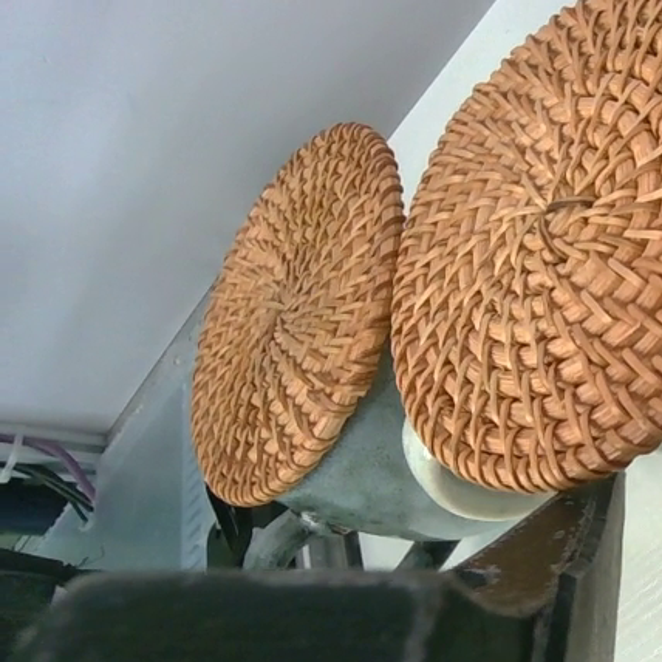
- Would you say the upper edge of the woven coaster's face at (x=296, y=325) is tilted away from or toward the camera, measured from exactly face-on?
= Away
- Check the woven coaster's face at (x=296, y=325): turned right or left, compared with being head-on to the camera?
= Left
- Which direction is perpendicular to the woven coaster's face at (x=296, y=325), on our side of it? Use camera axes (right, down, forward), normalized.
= [-0.87, -0.25, -0.44]
